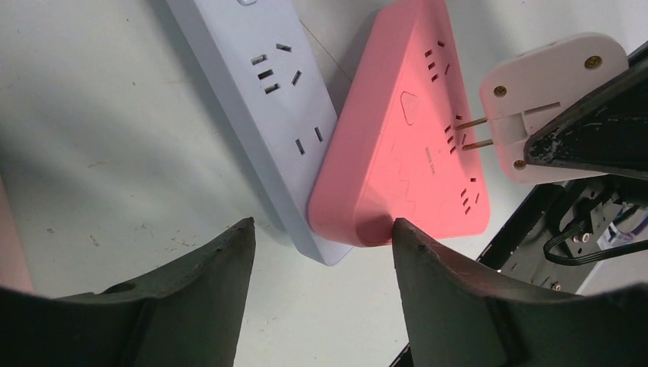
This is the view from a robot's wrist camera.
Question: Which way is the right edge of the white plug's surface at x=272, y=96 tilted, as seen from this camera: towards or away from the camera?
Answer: Away from the camera

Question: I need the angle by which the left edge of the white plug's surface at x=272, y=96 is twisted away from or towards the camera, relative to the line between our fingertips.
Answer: 41 deg towards the camera

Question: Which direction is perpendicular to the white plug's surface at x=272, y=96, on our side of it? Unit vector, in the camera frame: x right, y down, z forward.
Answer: [0.65, 0.07, -0.76]

